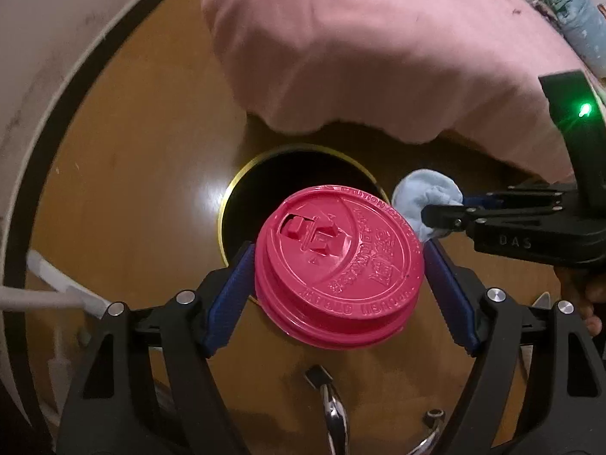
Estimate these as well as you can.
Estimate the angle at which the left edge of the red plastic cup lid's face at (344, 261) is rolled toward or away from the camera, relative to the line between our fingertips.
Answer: Toward the camera by 12 degrees.
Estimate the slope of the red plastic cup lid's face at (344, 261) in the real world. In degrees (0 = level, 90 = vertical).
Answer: 24 degrees.
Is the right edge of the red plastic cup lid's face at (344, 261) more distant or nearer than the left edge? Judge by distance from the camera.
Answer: More distant.
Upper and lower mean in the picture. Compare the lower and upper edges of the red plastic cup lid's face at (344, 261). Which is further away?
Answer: The upper edge.
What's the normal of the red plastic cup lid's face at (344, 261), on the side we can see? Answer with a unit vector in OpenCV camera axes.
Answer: [0.12, -0.57, -0.81]
